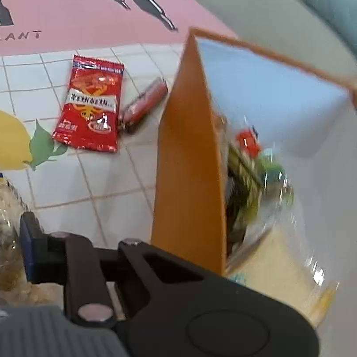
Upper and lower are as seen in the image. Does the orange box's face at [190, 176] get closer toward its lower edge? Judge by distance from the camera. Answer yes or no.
yes
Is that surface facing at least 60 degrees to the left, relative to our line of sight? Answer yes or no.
yes
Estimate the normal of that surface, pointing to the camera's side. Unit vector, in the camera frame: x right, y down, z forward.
x=-0.94, y=-0.21, z=-0.28
